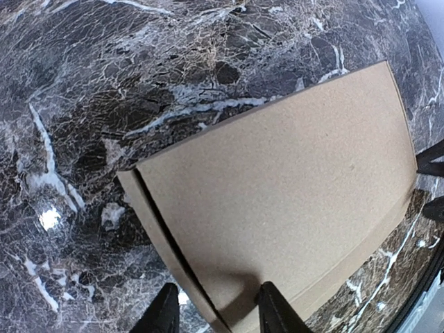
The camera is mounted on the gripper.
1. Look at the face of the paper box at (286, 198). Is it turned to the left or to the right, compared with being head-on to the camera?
right
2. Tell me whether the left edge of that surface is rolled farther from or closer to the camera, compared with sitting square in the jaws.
closer
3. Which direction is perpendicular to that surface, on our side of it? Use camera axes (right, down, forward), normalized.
[0.35, 0.01, -0.94]
